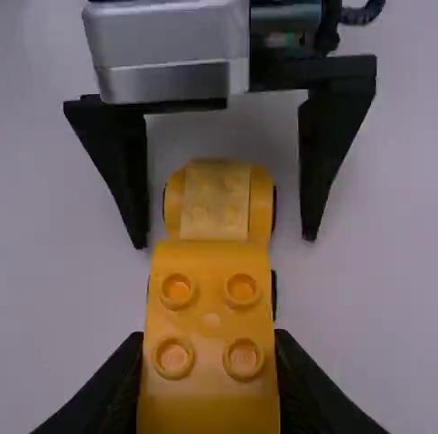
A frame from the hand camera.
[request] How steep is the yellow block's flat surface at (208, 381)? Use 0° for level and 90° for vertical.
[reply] 5°.
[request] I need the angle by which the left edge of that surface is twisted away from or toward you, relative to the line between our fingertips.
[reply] 0°.
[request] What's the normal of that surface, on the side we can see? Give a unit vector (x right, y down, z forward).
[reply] [0.01, -0.44, -0.90]
